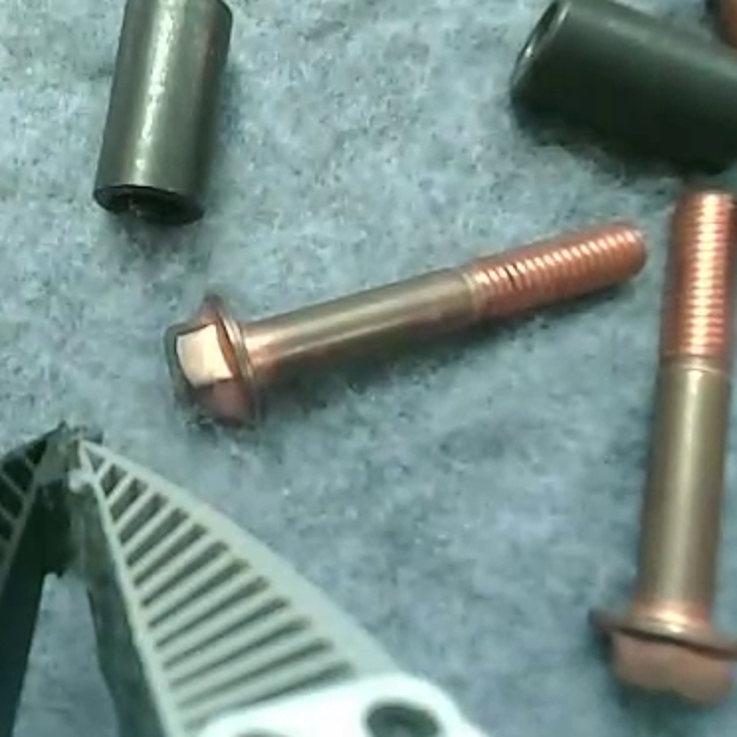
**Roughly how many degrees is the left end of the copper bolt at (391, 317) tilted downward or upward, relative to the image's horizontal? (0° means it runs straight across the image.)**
Downward by 16°

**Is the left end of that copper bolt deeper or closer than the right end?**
Closer

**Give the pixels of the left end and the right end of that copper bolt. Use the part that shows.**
(174, 381) and (645, 243)

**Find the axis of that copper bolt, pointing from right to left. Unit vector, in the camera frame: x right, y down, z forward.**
[-0.89, 0.28, -0.37]

